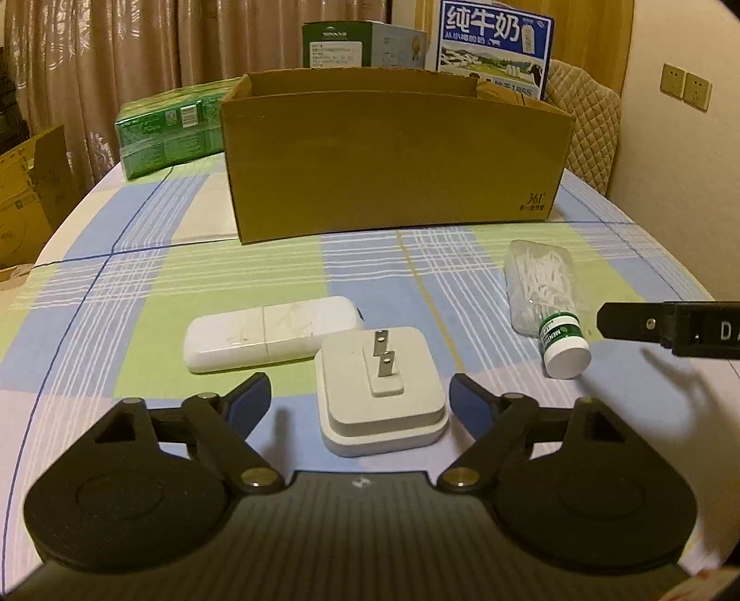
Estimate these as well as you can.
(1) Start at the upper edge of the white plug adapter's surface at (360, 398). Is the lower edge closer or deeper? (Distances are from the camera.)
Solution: Closer
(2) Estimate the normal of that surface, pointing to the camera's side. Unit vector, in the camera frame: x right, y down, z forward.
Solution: (0.07, -0.71, -0.70)
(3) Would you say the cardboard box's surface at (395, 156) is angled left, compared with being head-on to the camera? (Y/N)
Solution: N
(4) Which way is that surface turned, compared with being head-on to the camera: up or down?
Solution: Down
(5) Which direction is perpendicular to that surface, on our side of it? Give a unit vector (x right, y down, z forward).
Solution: (0.23, 0.70, -0.68)
